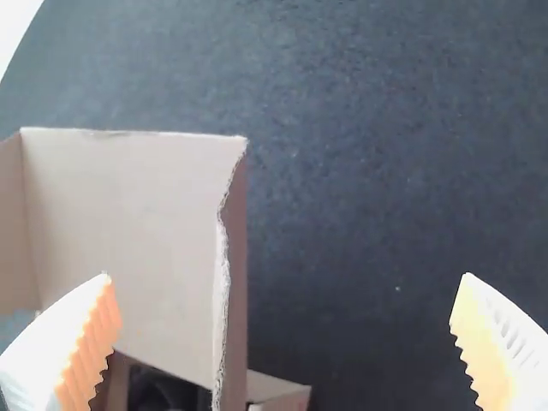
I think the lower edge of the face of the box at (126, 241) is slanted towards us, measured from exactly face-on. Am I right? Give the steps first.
Normal (right, down, forward): [-0.37, 0.10, -0.92]
Result: nope
